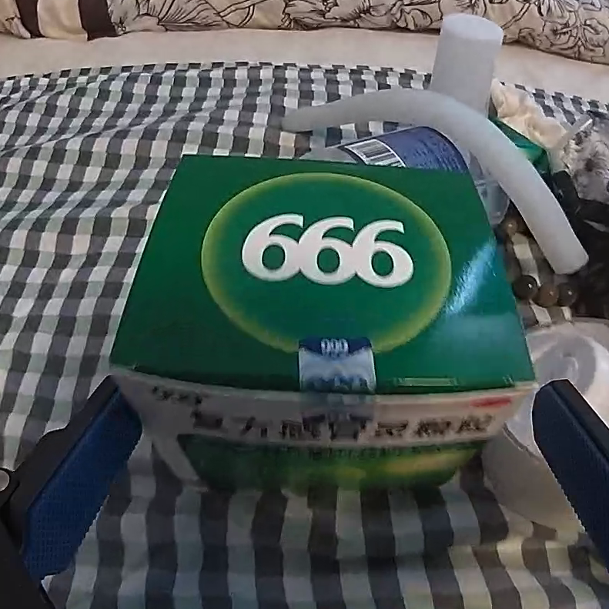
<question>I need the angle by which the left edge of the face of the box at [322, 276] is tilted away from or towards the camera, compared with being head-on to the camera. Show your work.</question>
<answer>Normal (right, down, forward): x=0.03, y=-0.57, z=-0.82
Result: 5° towards the camera</answer>
